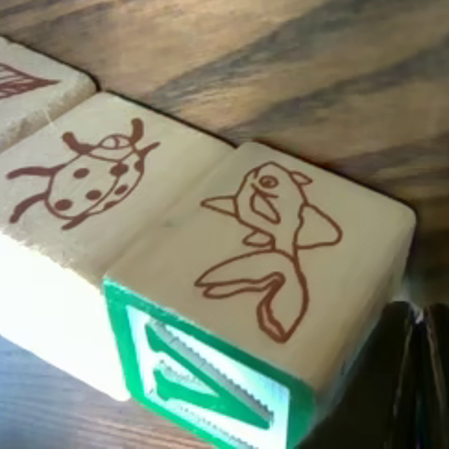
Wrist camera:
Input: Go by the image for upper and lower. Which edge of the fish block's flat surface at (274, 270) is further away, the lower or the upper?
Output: Upper
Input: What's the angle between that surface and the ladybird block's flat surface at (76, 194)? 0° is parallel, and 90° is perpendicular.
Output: 1°
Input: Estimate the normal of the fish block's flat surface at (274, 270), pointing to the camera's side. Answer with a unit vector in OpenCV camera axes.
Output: [-0.04, -0.66, -0.75]
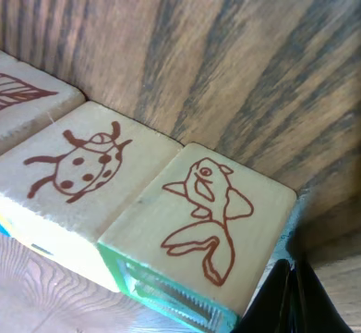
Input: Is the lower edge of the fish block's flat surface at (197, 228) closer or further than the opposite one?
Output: Closer
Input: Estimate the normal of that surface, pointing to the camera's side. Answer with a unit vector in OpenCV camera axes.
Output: [-0.05, -0.53, -0.85]
